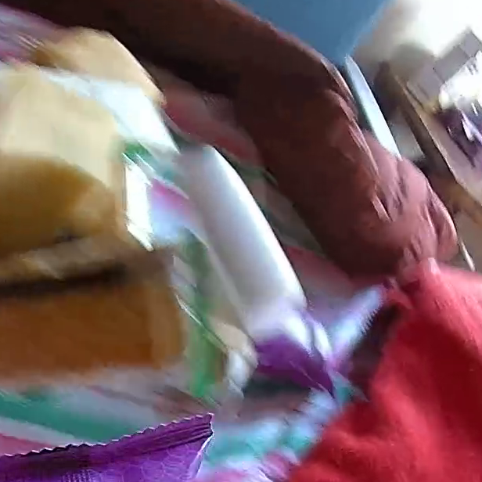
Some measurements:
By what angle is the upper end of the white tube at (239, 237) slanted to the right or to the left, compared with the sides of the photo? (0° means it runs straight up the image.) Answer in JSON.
{"direction": "left", "degrees": 27}

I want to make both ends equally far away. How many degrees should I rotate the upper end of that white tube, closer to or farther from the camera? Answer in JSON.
{"turn": "closer", "degrees": 10}

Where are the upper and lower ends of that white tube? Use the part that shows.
(190, 147) and (282, 329)

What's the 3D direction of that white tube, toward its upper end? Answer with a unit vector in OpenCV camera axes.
[-0.43, -0.89, 0.16]

